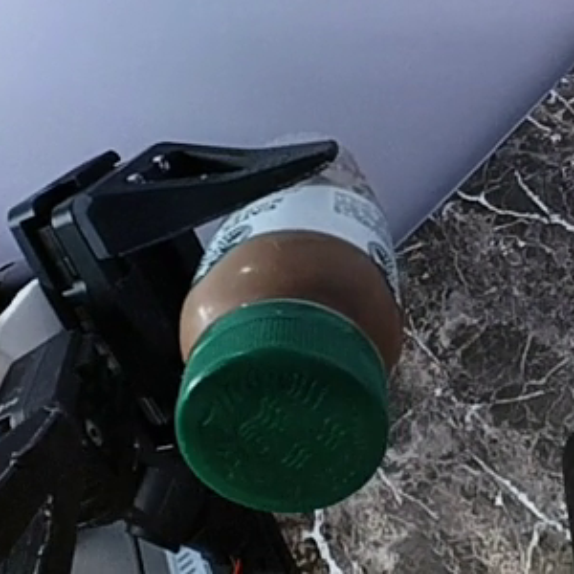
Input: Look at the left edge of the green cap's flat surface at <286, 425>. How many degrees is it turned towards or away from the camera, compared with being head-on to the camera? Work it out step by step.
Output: Normal (right, down, forward): x=-0.11, y=0.34, z=-0.94
Result: 7° away
